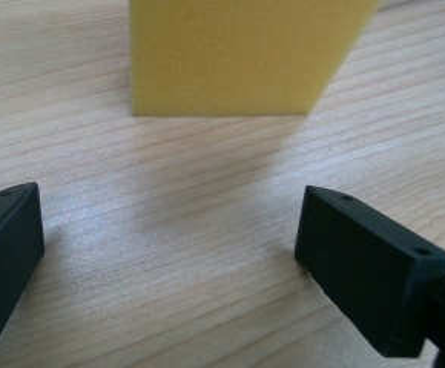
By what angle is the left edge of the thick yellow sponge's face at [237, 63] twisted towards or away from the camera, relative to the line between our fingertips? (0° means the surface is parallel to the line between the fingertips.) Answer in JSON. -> {"direction": "towards", "degrees": 1}
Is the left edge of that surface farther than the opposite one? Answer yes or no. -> No
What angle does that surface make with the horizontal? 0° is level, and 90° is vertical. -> 88°
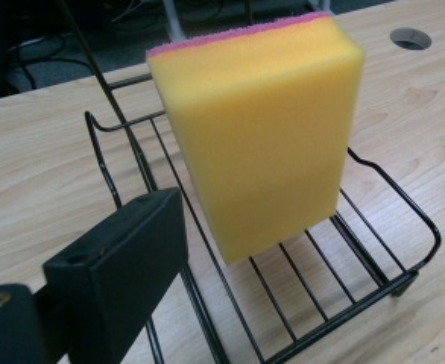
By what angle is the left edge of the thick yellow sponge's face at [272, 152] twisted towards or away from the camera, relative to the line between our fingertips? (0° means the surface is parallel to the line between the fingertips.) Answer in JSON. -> {"direction": "towards", "degrees": 24}
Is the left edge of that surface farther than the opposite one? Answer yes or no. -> No
